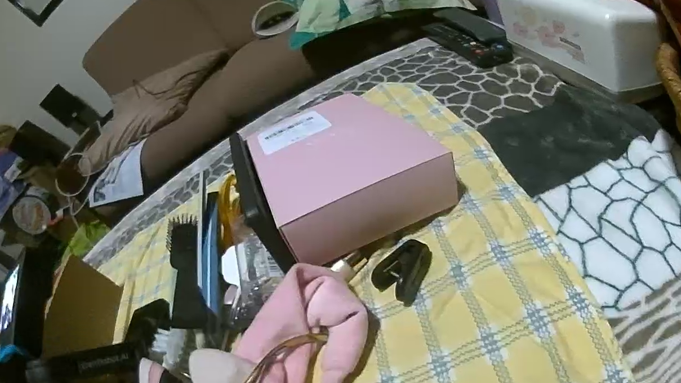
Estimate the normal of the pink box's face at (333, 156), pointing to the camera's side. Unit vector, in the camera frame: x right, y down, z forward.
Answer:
x=-0.28, y=-0.79, z=-0.55
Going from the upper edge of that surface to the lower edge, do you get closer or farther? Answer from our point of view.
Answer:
Closer.
